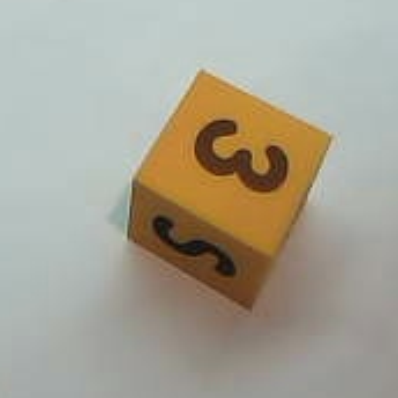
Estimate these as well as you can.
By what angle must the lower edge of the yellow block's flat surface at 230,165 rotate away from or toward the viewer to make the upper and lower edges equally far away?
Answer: Turn it away from the viewer by 25 deg.
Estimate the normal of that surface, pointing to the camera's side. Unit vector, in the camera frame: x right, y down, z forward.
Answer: (0.11, -0.40, -0.91)
